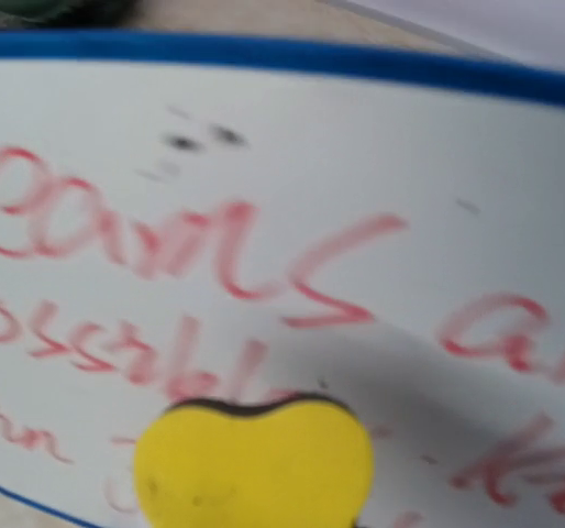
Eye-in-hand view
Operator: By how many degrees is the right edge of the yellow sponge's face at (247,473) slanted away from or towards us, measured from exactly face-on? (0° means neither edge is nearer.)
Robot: 3° towards us
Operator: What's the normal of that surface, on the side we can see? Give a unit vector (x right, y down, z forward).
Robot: (0.01, -0.21, -0.98)
